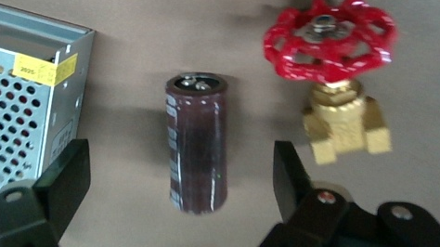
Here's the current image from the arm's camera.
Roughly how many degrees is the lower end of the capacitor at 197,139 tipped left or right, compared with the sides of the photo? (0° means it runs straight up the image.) 2 degrees right
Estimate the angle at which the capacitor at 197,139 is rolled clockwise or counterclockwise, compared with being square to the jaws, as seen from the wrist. 0 degrees
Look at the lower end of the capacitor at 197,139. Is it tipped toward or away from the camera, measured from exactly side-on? away
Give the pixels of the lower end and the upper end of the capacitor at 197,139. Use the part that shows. 200,214 and 195,72
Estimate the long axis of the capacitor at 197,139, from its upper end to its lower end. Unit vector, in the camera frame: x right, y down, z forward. x=0.01, y=0.91, z=0.41
